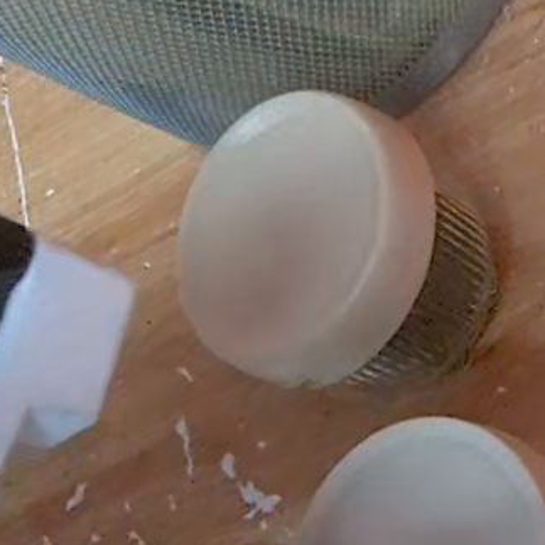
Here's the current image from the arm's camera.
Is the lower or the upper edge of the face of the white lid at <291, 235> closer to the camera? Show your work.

Normal (right, down, forward): x=-0.64, y=-0.17, z=-0.75
Result: the lower edge

